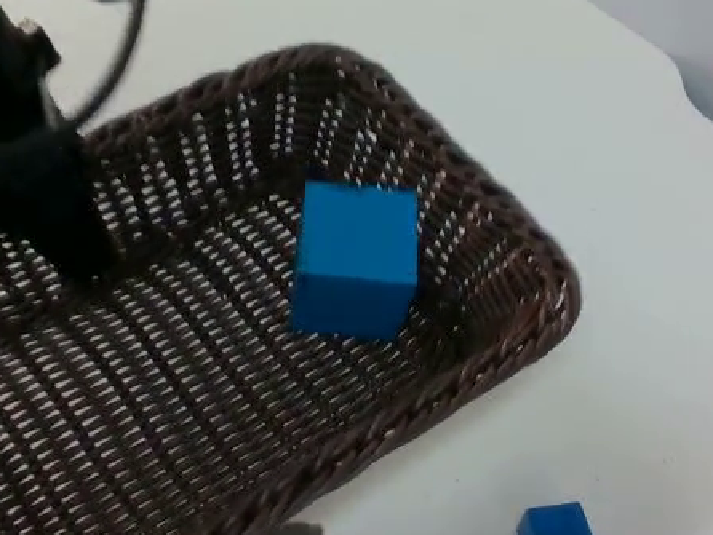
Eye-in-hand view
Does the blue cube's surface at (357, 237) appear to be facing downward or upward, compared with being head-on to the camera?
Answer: up
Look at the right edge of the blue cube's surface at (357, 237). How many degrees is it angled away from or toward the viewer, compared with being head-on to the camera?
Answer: 3° away
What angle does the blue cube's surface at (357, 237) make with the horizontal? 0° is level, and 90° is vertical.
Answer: 6°
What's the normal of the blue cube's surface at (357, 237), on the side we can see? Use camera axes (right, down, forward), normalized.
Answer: [0.05, -0.53, -0.85]
